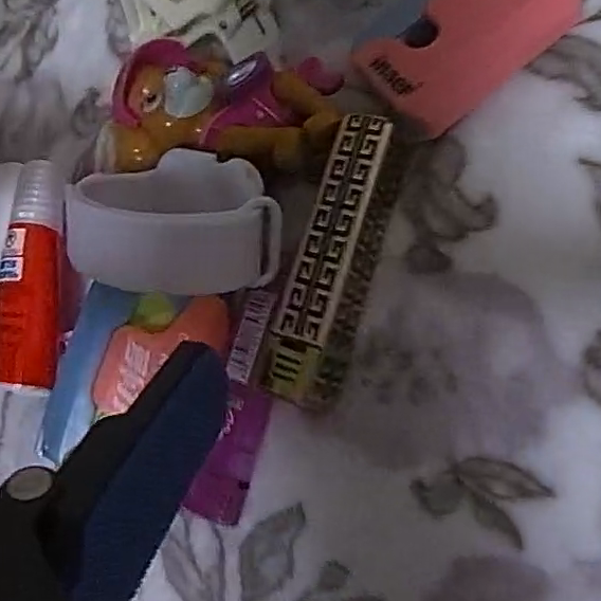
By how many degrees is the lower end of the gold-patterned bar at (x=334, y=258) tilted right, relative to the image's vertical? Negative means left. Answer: -17
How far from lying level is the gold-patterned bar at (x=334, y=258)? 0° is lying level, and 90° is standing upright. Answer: 1°
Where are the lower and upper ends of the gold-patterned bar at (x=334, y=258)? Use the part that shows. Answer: (x=290, y=404) and (x=381, y=113)
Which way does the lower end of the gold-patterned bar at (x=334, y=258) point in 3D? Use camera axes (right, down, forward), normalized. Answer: (-0.30, 0.95, -0.06)
